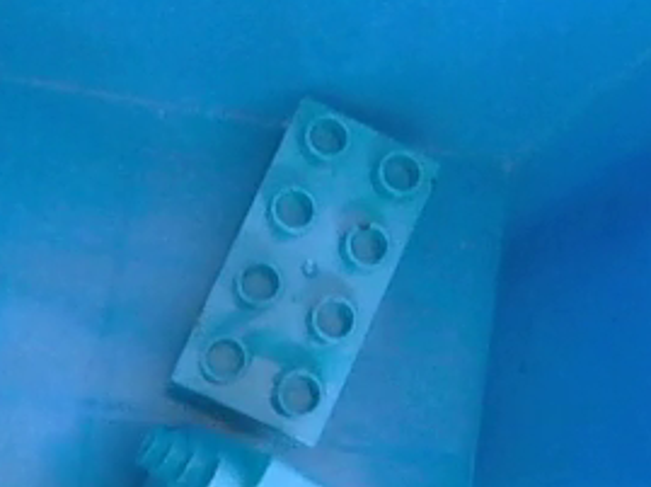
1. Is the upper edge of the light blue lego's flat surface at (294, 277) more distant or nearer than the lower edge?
more distant
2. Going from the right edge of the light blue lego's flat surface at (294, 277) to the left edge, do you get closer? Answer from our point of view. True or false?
true
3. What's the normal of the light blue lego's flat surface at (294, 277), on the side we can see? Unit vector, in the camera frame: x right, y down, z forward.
x=0.21, y=-0.22, z=-0.95
